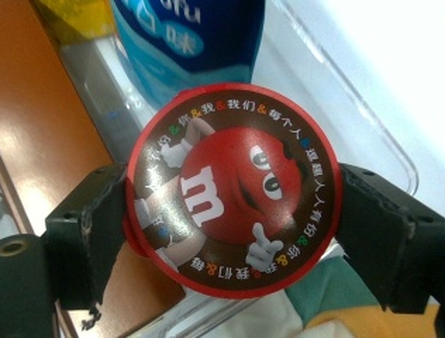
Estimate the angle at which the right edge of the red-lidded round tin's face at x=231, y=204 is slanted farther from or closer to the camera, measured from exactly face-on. farther by 6 deg
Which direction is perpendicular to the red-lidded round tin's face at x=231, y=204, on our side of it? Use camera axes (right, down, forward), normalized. [0.07, -0.12, -0.99]
